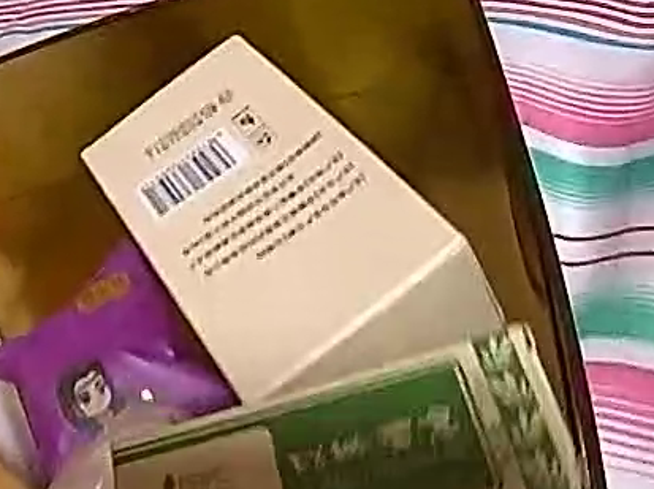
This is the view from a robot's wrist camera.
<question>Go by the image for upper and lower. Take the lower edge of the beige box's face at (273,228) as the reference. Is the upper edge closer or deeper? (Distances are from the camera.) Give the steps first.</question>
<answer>Normal (right, down, forward): x=-0.37, y=-0.58, z=-0.73
Result: Deeper.</answer>
